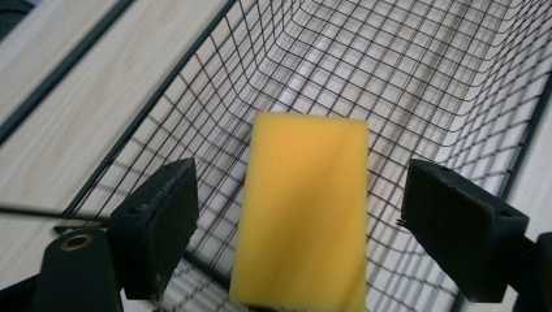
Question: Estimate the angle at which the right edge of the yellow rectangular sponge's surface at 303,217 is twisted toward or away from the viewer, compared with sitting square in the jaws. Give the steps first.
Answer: Normal (right, down, forward): x=-0.03, y=-0.30, z=-0.95
Line between the fingertips: x=1.00, y=0.01, z=0.00
Result: Toward by 2°

